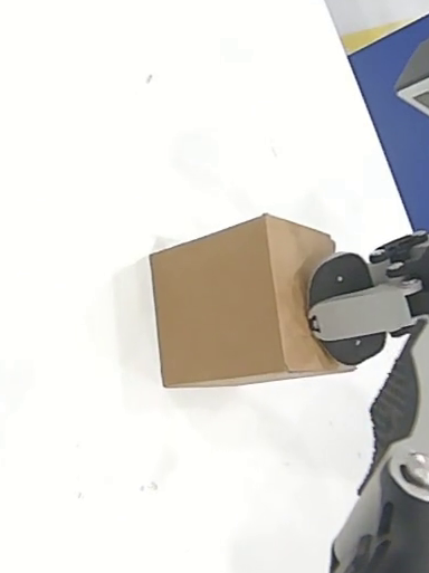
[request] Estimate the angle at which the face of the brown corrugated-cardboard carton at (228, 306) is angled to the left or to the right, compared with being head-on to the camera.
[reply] left by 30°
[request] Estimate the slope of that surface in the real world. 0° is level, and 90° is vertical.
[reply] 85°
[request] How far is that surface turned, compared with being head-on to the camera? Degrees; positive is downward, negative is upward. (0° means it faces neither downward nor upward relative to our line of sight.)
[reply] -4
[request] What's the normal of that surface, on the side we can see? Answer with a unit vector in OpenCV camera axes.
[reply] [-0.53, -0.09, -0.85]
